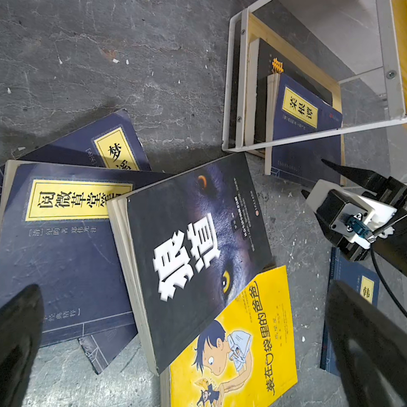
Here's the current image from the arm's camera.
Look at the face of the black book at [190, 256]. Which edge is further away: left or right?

The right edge

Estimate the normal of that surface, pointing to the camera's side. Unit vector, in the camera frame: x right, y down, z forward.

x=0.76, y=-0.03, z=-0.64

